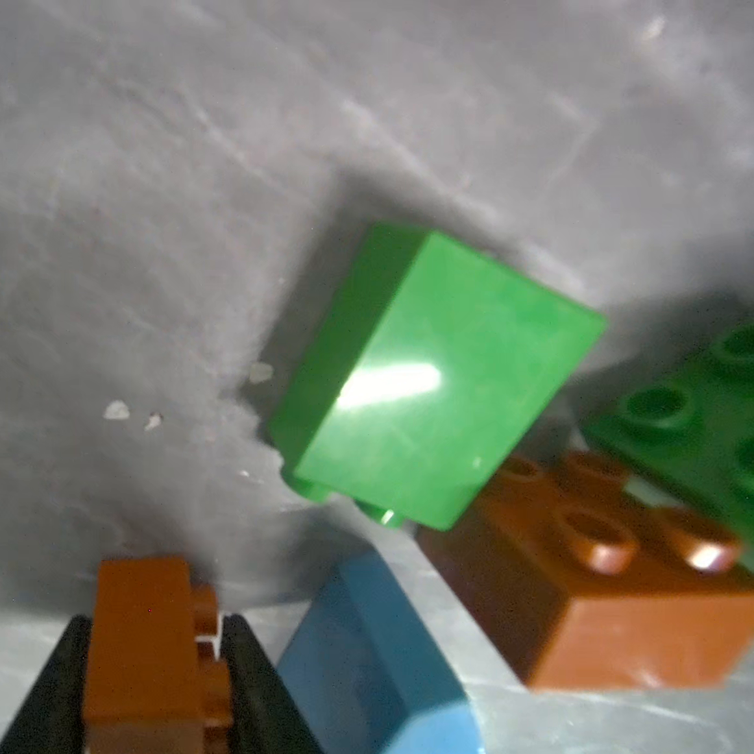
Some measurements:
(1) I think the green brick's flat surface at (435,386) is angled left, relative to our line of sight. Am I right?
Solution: Nope
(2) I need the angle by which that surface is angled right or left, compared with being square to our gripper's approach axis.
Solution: 0°
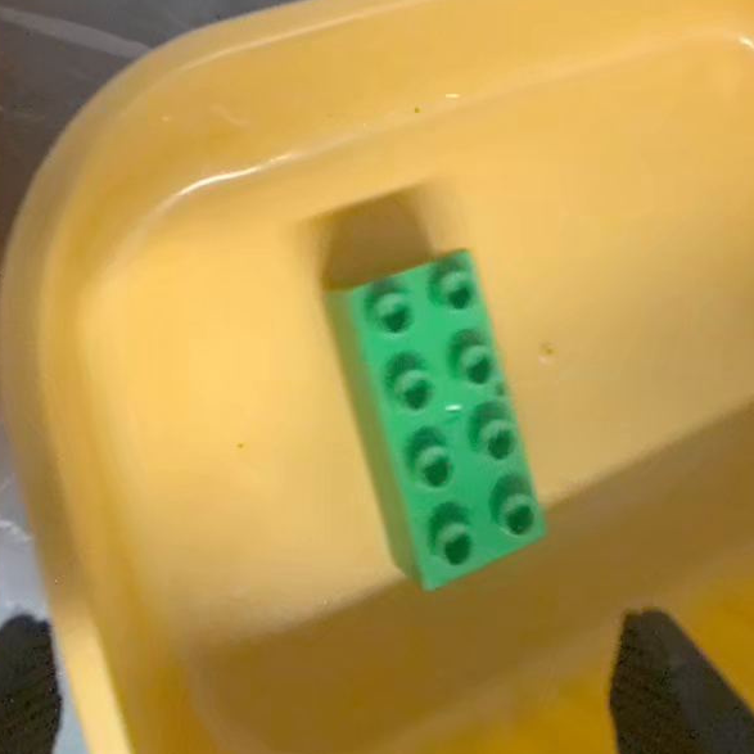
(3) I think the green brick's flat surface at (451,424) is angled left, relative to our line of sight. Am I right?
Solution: Nope
